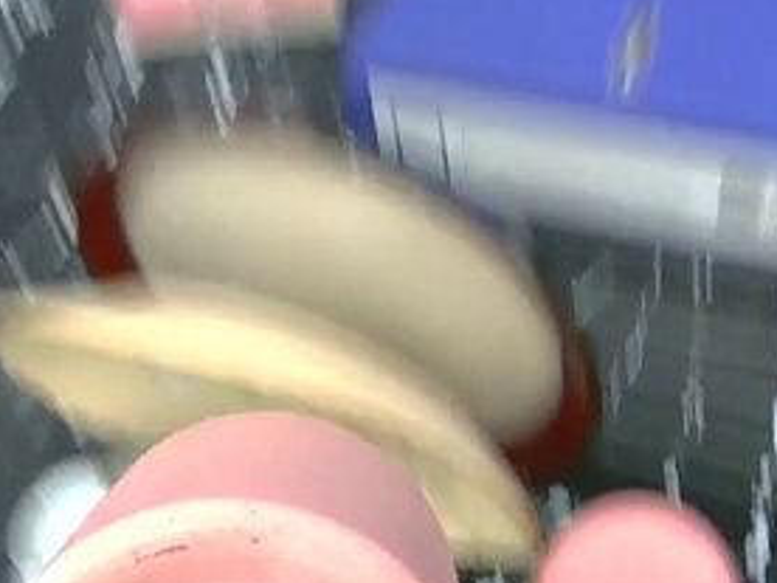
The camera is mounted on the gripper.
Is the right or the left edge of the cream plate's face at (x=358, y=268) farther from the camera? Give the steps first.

Normal (right, down, forward): [-0.36, 0.76, -0.54]
Result: left

